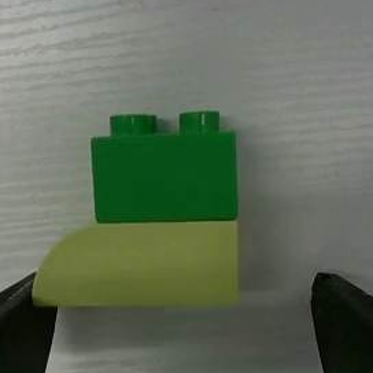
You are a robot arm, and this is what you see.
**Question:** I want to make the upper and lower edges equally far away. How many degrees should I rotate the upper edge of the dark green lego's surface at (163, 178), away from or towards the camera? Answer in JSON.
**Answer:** {"turn": "away", "degrees": 5}

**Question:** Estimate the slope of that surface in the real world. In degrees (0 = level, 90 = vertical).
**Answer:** 1°.

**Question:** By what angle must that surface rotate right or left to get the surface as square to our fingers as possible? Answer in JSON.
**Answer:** {"turn": "right", "degrees": 4}

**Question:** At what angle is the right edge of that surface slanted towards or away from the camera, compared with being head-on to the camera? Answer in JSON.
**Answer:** {"direction": "towards", "degrees": 6}

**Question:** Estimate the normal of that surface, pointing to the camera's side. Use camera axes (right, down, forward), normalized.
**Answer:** [-0.06, 0.10, -0.99]

